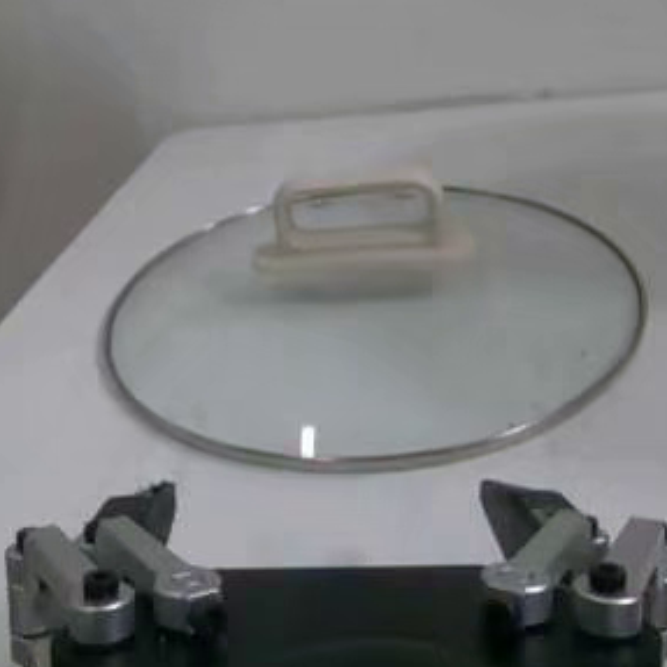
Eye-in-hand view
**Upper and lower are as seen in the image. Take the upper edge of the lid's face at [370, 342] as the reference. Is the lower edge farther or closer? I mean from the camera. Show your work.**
Normal (right, down, forward): (-0.09, -0.84, -0.53)
Result: closer

